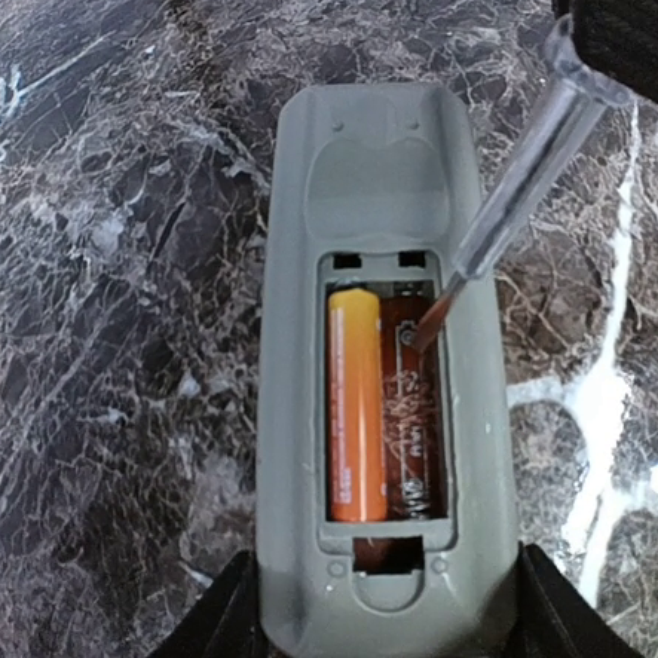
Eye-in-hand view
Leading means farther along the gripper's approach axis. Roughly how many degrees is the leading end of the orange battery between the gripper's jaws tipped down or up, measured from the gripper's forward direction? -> 48° up
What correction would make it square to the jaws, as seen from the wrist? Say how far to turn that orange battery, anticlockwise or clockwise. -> turn it 1° clockwise
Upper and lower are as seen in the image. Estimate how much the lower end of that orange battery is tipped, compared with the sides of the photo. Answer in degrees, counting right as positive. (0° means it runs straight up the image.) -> 1
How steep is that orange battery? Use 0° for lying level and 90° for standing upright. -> 4°
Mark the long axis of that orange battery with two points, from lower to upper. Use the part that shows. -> x=358, y=521 and x=354, y=288
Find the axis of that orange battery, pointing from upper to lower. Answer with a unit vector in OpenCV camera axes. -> (0.00, 0.96, -0.27)
